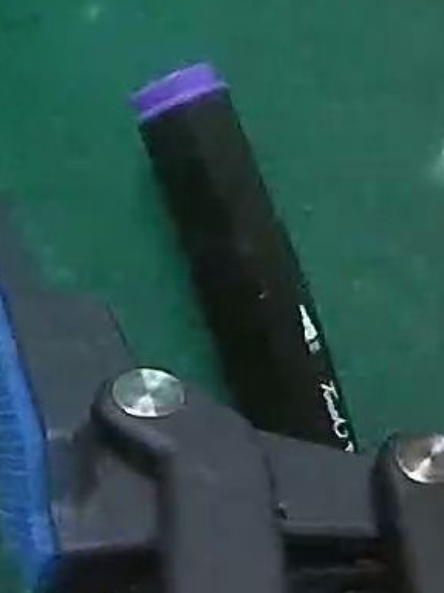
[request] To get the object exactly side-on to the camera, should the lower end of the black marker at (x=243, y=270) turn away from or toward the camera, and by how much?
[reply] Turn it toward the camera by 7 degrees
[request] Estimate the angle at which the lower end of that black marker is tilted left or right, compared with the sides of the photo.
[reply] Right by 20 degrees
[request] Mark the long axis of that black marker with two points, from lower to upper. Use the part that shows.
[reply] (x=310, y=466) and (x=167, y=75)
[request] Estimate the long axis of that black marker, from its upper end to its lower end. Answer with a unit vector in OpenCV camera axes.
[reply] x=0.36, y=0.92, z=0.13
